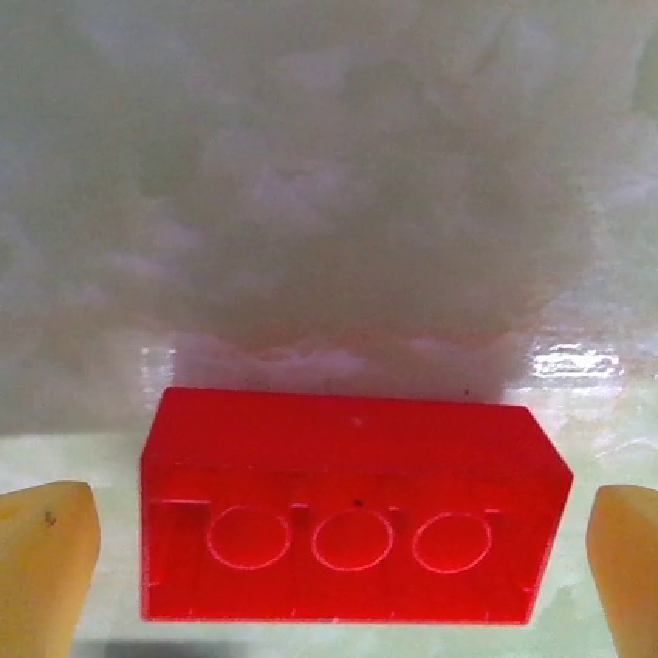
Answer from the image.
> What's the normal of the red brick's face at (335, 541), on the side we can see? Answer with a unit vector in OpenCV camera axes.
x=0.08, y=0.36, z=-0.93
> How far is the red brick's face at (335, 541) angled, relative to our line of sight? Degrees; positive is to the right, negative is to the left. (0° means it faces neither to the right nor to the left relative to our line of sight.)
7
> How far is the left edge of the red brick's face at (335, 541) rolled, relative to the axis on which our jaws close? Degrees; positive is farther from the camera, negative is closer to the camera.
-6
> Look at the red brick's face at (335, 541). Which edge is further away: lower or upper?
Lower.
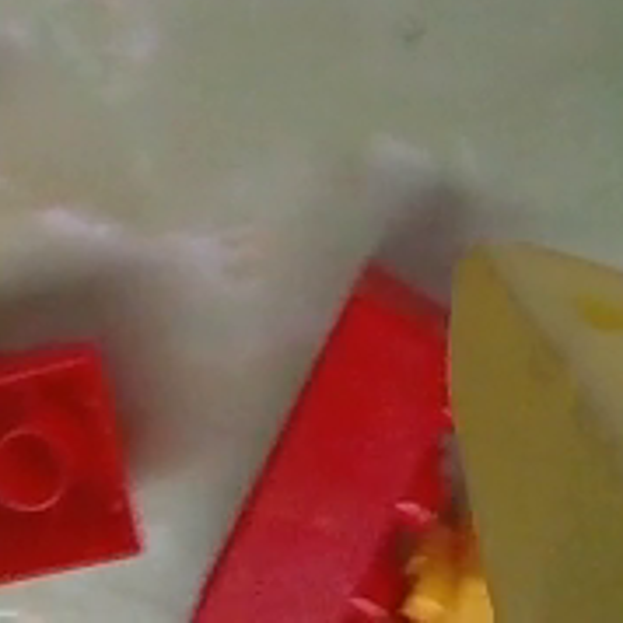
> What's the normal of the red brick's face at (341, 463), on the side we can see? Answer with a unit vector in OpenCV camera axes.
x=-0.07, y=0.18, z=-0.98
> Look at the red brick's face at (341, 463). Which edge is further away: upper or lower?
Lower.
